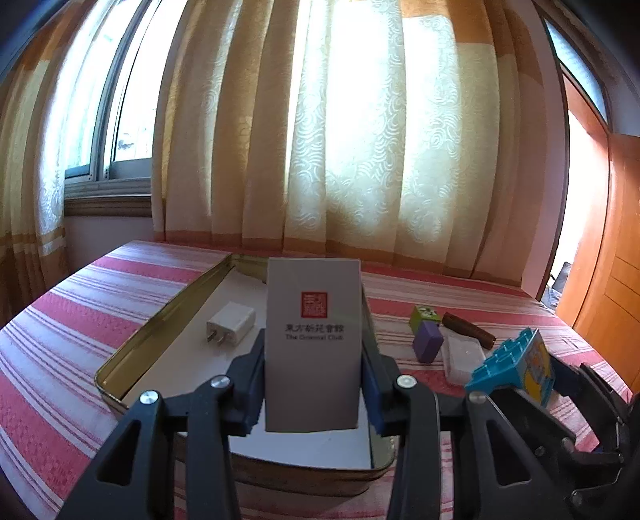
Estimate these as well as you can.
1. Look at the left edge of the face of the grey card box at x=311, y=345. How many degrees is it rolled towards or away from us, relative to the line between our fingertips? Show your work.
Normal (right, down, forward): (0.07, -0.25, -0.96)
Line between the fingertips: (1.00, 0.01, 0.04)
Result: Towards by 2°
